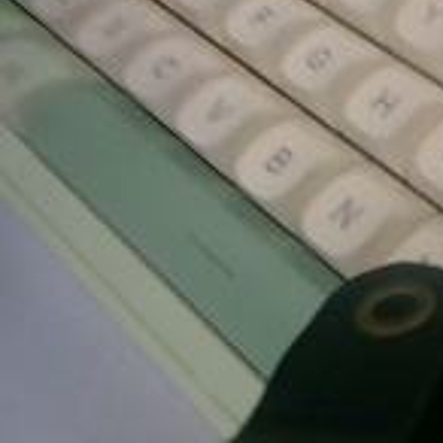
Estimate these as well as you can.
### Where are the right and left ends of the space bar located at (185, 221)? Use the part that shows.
(308, 335) and (45, 92)

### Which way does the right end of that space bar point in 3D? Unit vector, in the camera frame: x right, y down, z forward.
[0.52, 0.54, -0.67]

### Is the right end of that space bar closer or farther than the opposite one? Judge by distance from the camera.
closer

